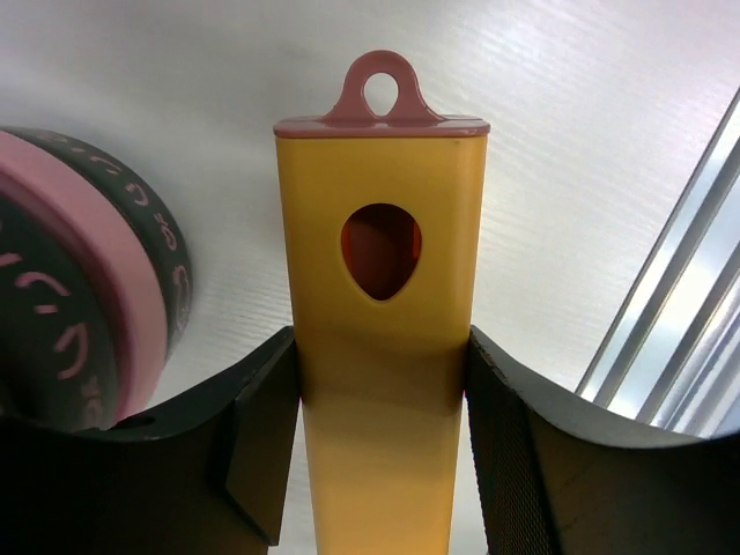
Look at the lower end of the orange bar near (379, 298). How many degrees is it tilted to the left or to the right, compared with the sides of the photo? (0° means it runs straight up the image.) 0°.
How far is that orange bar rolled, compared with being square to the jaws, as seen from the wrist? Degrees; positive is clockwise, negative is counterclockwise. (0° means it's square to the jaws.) 0
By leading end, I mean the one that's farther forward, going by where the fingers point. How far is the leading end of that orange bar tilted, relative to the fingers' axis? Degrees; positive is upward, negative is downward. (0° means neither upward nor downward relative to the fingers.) 60
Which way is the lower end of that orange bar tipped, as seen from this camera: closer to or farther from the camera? Farther from the camera.
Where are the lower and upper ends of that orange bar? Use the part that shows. (379, 554) and (378, 52)
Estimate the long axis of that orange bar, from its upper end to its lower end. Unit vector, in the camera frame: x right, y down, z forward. [0.01, 0.94, 0.34]
